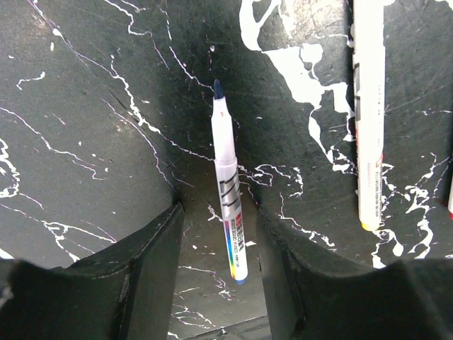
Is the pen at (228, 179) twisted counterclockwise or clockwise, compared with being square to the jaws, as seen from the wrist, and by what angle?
counterclockwise by 7 deg

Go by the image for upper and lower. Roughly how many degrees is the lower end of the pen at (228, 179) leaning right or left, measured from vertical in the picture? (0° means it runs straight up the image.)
right by 7 deg

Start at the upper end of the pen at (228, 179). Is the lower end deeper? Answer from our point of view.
yes

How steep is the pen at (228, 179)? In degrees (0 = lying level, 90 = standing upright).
4 deg

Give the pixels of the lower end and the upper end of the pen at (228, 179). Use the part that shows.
(241, 281) and (215, 79)

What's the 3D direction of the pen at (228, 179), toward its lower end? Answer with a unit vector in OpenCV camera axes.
(0.10, 0.81, 0.58)

